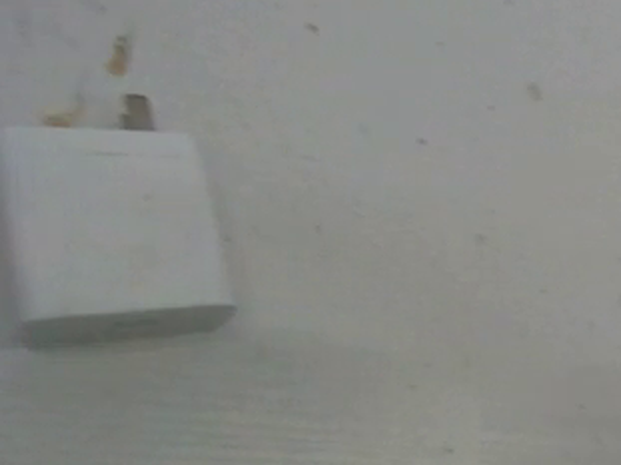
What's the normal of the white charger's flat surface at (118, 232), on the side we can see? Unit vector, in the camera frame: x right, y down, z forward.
(0.25, -0.36, -0.90)
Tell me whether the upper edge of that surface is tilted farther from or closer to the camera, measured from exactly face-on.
farther
